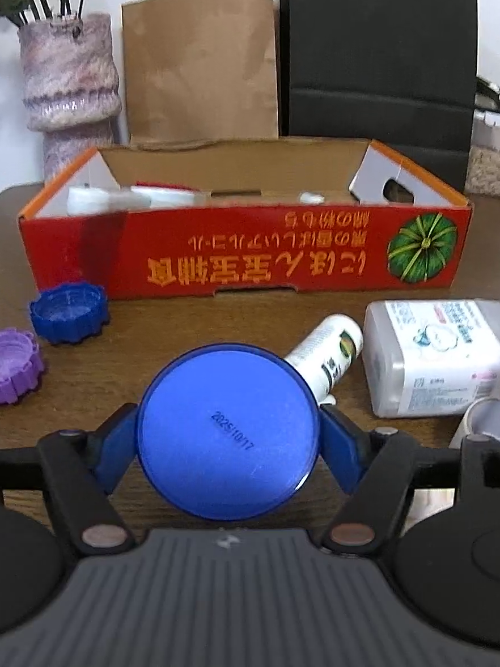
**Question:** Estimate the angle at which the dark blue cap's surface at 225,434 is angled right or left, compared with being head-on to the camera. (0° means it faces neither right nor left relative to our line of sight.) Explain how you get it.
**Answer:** Normal (right, down, forward): x=0.01, y=-0.38, z=-0.92
Result: Left by 3 degrees

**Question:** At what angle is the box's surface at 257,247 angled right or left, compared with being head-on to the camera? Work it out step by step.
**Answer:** Normal (right, down, forward): x=0.09, y=0.64, z=-0.76
Result: Right by 7 degrees

